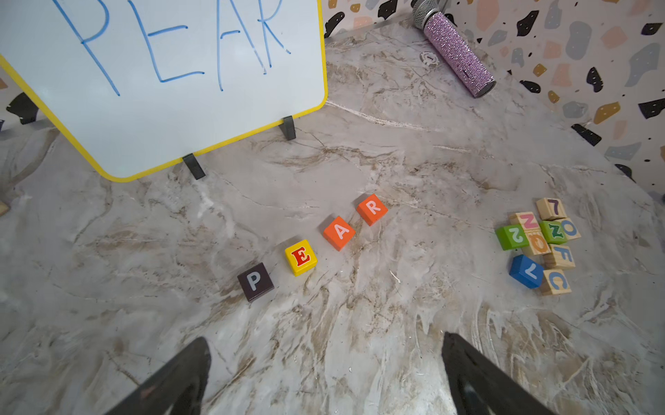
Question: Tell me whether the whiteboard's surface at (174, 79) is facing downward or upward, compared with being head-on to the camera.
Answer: downward

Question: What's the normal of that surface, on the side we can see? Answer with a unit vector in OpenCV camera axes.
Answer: [0.55, 0.55, -0.63]

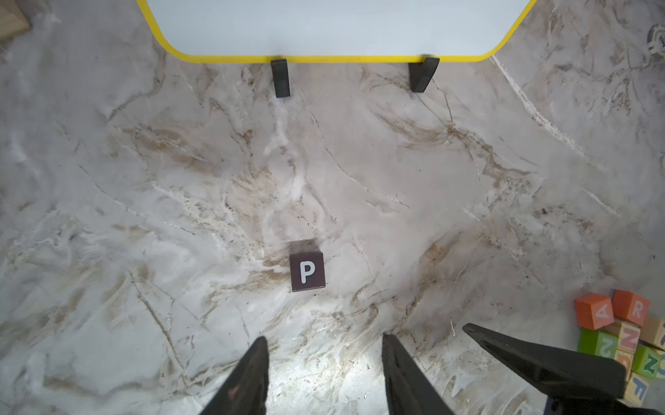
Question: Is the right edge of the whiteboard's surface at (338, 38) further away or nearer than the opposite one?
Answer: further away

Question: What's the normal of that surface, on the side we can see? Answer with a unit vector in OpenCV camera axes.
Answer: [0.16, 0.90, -0.40]

